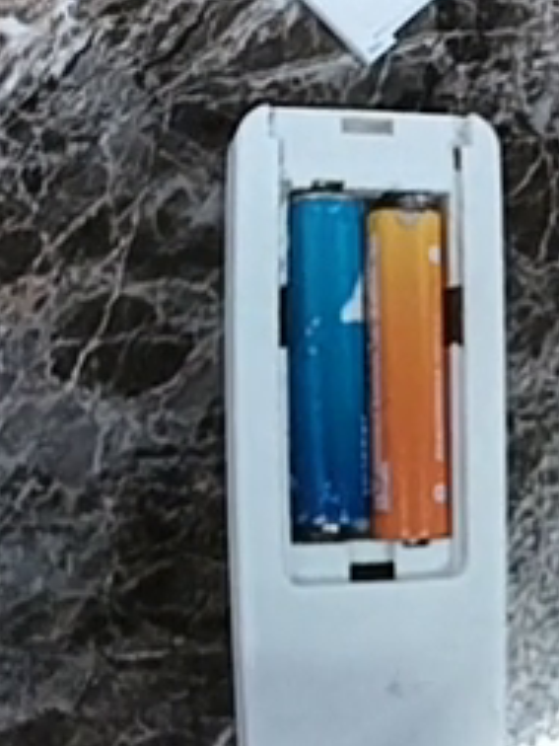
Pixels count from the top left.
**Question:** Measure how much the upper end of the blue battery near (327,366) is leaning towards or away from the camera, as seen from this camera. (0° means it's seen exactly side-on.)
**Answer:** 3° away

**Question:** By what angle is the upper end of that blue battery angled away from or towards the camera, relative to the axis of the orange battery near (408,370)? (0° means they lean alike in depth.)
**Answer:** 0°

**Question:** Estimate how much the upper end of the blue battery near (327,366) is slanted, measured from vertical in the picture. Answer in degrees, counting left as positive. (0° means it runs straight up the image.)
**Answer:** 1

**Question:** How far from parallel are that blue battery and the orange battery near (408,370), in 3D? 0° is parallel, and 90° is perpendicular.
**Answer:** 0°

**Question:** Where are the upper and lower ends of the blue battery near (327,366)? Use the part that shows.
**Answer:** (327,193) and (331,540)

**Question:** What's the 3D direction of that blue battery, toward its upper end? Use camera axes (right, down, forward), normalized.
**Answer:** x=-0.01, y=-1.00, z=0.05

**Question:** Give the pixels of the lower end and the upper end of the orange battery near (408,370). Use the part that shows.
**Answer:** (411,540) and (405,199)

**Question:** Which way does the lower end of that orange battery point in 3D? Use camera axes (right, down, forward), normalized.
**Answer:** x=0.01, y=1.00, z=-0.05

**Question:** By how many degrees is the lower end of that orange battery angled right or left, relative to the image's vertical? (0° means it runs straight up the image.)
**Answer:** 1° right

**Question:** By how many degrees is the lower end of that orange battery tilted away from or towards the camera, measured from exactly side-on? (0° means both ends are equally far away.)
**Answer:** 3° towards

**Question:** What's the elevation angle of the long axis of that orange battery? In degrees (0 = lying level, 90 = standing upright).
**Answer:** 1°

